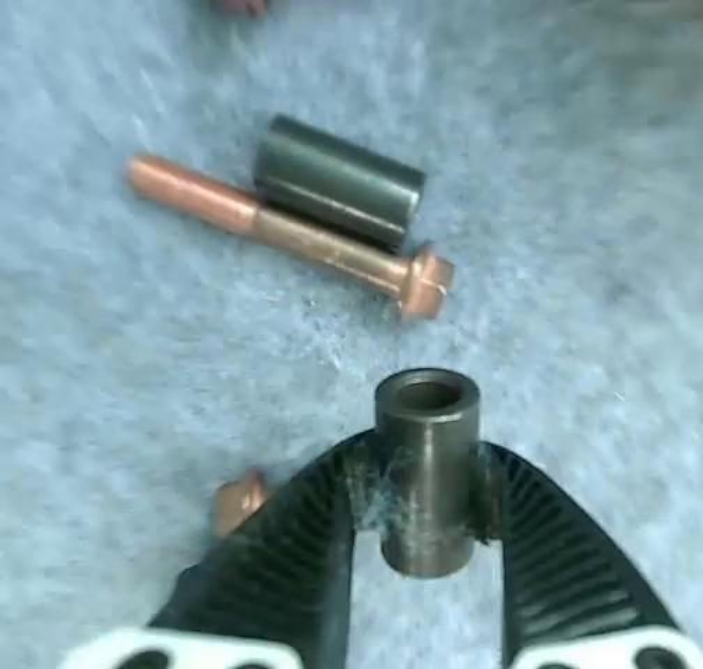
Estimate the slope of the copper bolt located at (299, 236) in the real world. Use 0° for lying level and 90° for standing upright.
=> 5°
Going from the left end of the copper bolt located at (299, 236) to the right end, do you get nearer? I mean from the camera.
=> Yes
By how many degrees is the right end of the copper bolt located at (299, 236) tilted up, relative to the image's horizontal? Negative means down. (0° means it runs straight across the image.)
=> -22
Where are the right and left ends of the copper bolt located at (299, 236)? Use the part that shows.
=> (446, 295) and (128, 167)
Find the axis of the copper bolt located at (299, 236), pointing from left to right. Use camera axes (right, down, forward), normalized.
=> (0.92, 0.37, -0.10)
